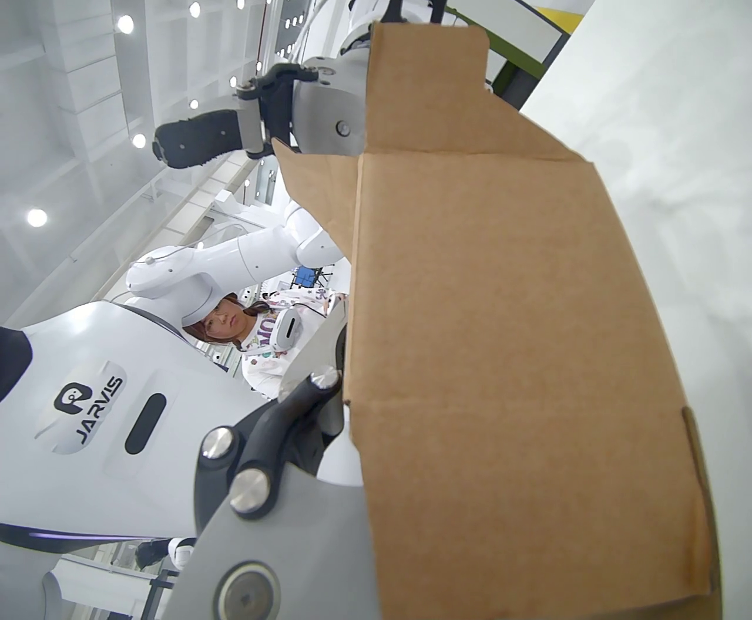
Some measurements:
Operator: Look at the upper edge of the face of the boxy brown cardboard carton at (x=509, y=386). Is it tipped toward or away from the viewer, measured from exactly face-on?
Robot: Away from the viewer
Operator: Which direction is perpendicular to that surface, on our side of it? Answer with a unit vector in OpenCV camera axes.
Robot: x=0.05, y=-0.39, z=-0.92
